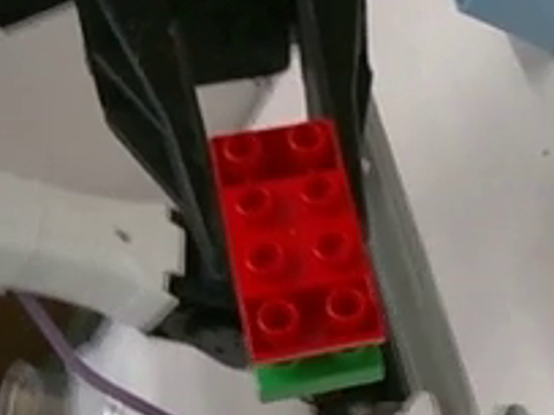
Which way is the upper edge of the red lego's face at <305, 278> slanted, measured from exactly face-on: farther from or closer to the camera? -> Farther.
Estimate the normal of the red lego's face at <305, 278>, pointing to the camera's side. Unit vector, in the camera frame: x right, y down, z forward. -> [-0.03, -0.52, -0.86]
